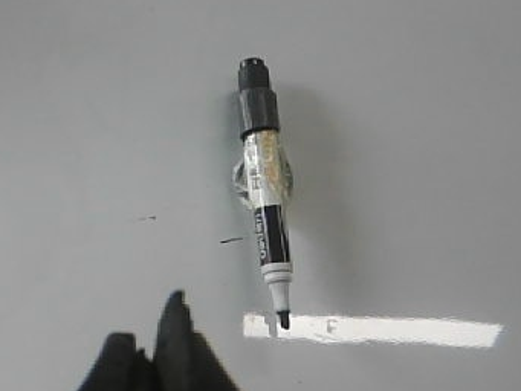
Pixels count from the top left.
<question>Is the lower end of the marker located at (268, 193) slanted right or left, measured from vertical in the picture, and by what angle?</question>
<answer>right by 6 deg</answer>
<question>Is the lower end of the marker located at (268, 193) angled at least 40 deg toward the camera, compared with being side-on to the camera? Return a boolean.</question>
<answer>false</answer>
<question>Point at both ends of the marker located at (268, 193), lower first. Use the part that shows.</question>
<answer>(282, 328) and (254, 57)</answer>
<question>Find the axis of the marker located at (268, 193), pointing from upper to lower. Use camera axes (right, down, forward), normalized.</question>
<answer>x=0.10, y=0.96, z=-0.27</answer>
